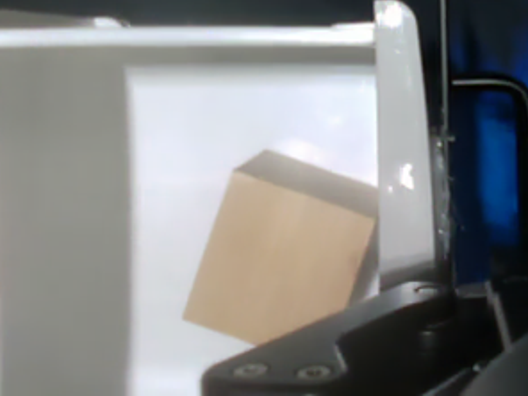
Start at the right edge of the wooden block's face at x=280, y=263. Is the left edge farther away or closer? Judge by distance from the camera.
farther away

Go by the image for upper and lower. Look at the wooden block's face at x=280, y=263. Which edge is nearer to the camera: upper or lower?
upper

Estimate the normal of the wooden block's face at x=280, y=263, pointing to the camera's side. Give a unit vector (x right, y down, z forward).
x=-0.20, y=0.17, z=-0.96

